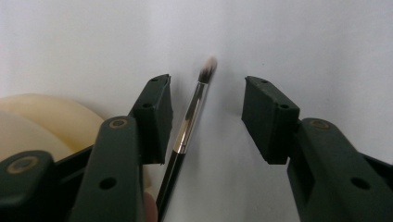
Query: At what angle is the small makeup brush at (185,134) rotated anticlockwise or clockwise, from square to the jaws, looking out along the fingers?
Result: clockwise by 19 degrees
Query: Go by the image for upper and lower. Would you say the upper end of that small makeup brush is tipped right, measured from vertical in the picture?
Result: yes
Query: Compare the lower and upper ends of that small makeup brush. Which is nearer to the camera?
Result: upper
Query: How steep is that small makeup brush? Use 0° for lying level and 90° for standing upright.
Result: 1 degree
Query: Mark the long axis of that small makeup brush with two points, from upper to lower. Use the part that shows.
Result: (212,57) and (155,220)
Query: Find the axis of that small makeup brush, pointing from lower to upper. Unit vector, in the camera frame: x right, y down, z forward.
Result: x=0.33, y=-0.93, z=-0.19
